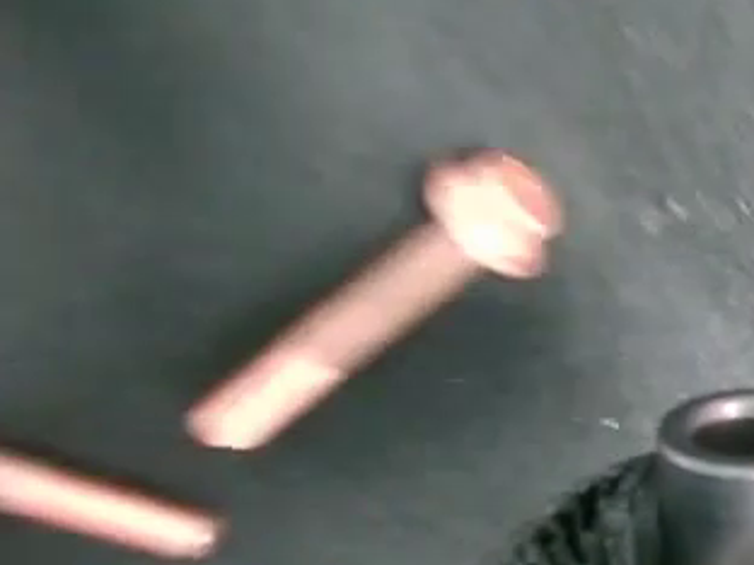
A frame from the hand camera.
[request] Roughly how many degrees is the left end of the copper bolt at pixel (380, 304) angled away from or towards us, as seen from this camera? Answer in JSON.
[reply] {"direction": "away", "degrees": 34}
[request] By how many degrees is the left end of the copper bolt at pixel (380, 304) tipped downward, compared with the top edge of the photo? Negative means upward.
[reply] 38
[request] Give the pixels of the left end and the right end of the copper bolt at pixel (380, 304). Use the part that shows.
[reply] (203, 444) and (540, 177)
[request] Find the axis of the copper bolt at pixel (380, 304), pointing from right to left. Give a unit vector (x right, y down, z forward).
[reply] [-0.65, 0.55, 0.53]
